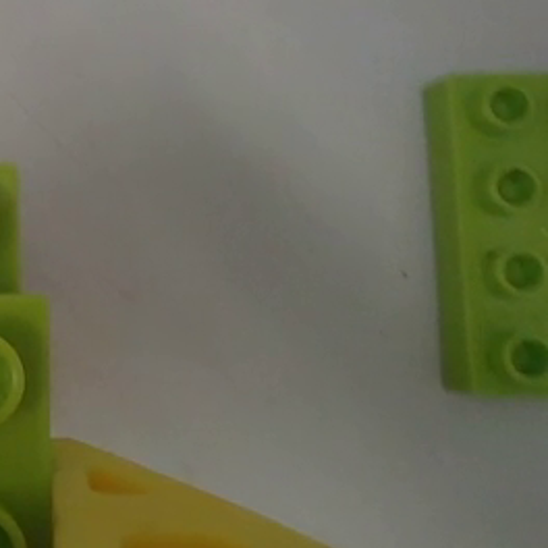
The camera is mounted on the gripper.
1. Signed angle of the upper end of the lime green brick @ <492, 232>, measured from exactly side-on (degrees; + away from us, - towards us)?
6
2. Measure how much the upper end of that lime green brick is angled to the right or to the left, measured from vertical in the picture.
2 deg to the left.
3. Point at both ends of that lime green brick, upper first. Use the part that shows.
<485, 74> and <499, 394>
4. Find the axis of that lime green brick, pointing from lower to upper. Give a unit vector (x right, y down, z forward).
(0.02, -1.00, 0.05)
